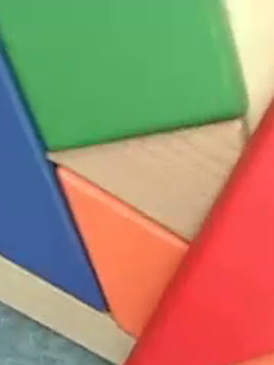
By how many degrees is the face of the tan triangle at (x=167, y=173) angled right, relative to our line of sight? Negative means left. -10
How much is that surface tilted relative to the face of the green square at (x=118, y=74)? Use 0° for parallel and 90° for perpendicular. 3 degrees
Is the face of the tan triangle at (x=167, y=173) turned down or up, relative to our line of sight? down
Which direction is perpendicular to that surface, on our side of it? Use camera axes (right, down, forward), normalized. x=-0.20, y=0.40, z=-0.90
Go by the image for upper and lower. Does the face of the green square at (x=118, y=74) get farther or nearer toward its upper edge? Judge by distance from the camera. nearer
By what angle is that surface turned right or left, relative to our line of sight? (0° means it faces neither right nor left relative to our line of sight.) left by 17 degrees
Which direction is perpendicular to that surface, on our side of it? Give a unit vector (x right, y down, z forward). x=-0.26, y=0.37, z=-0.89
